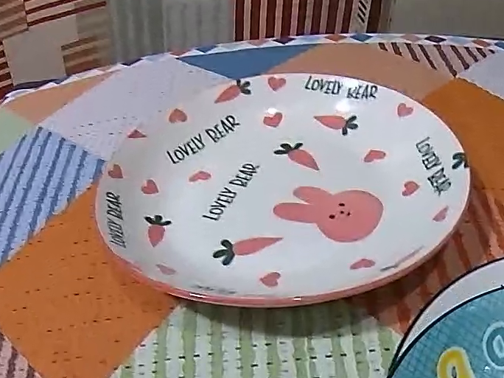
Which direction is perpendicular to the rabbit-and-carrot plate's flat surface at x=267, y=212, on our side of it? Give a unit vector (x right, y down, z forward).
x=-0.07, y=-0.77, z=-0.63
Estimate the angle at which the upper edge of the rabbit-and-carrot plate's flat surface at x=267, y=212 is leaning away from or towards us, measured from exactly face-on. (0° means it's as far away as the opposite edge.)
48 degrees away from us
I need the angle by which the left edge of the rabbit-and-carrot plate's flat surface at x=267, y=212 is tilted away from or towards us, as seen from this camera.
5 degrees away from us
